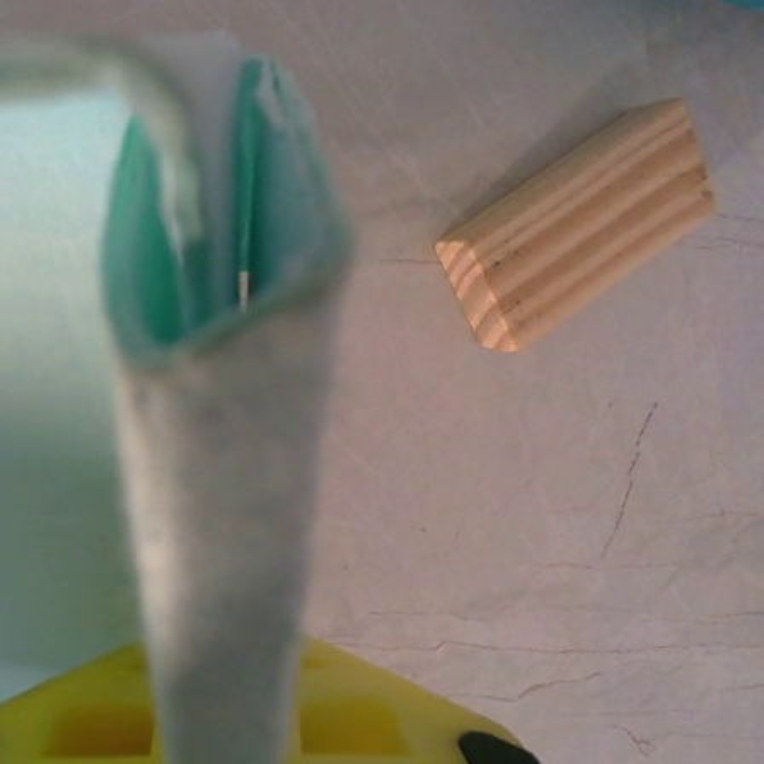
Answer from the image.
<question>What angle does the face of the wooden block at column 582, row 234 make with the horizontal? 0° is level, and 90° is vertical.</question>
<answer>1 deg.</answer>
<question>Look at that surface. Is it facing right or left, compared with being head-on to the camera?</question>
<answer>Right.</answer>
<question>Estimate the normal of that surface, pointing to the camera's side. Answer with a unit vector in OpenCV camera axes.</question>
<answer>(0.44, 0.17, -0.88)</answer>
